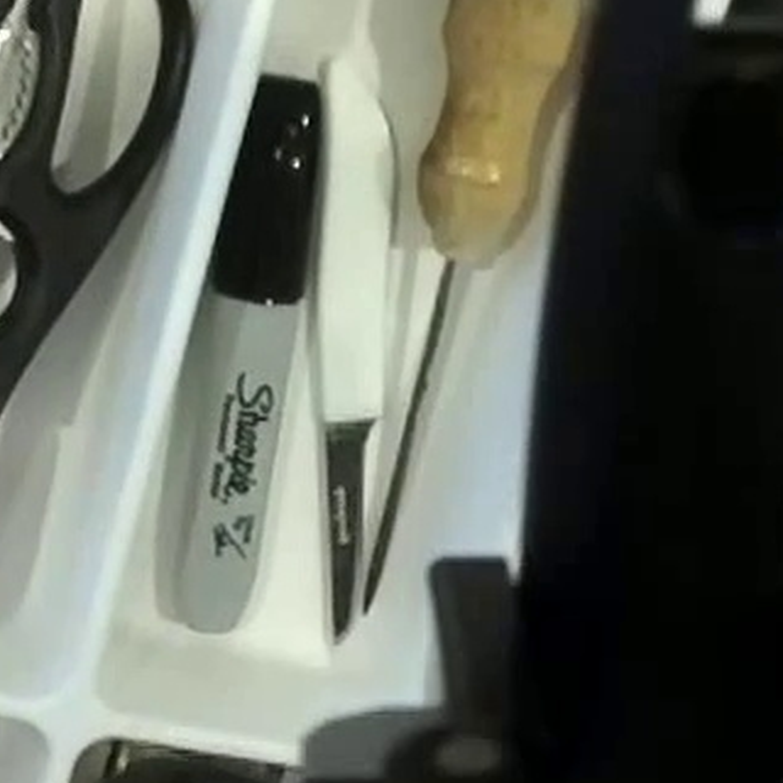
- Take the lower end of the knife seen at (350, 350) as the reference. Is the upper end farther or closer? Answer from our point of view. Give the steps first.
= Ends: upper (360, 55); lower (340, 637)
Axis, lower to upper (right, down, forward): (0.04, -0.98, -0.21)
Result: Closer.
